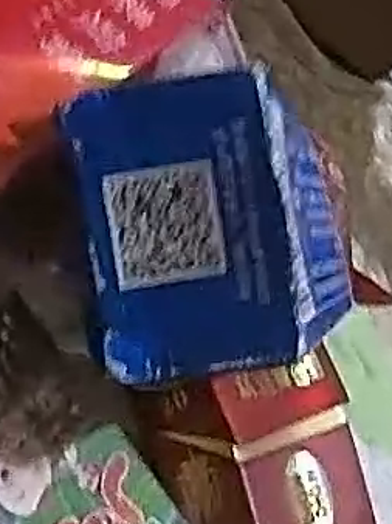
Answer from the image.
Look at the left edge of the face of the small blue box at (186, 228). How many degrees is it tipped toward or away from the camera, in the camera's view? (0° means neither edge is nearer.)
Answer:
2° toward
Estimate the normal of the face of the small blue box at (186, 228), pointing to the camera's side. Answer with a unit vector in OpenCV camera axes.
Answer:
(0.04, 0.02, -1.00)
